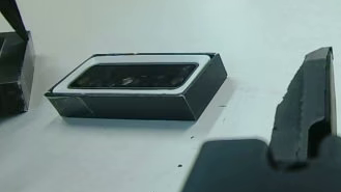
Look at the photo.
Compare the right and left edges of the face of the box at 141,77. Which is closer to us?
right
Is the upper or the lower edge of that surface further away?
upper
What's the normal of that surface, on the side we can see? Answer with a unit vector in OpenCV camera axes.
(-0.40, -0.72, -0.57)
